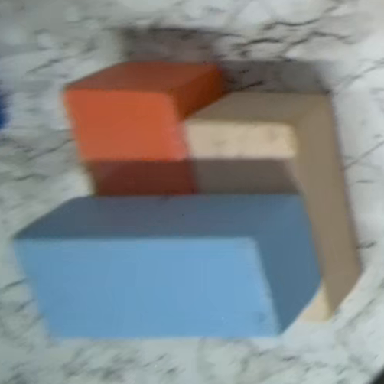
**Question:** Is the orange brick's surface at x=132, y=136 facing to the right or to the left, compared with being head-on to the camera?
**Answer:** left

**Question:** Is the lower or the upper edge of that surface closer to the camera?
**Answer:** the upper edge

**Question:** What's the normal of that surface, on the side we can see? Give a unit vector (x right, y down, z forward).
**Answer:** [-0.65, 0.51, -0.57]

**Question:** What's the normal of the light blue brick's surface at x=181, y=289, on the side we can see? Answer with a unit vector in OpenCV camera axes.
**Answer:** [-0.64, 0.52, -0.57]

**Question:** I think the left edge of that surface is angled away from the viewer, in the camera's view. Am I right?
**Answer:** yes

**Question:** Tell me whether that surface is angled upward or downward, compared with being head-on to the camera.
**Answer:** down

